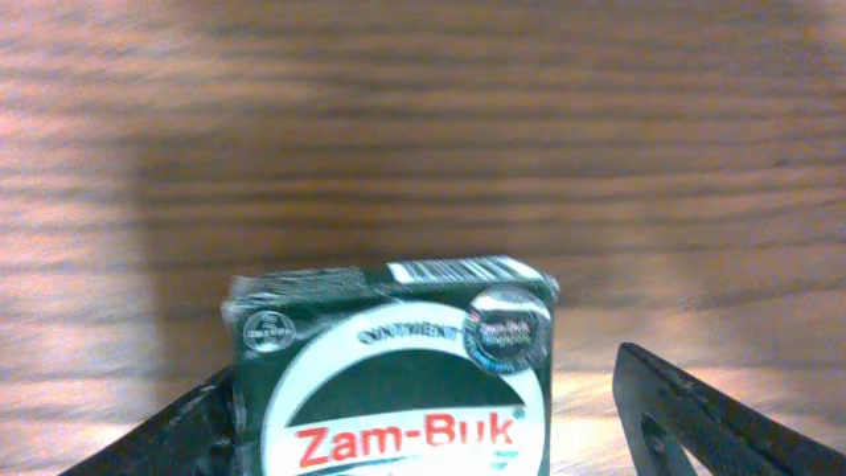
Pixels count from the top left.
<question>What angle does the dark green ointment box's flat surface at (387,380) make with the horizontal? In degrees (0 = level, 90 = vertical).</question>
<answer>9 degrees</answer>
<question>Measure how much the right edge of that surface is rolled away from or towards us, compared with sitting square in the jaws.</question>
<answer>6 degrees away from us</answer>
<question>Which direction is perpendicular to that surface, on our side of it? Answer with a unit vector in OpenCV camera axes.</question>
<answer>[0.11, 0.00, -0.99]</answer>
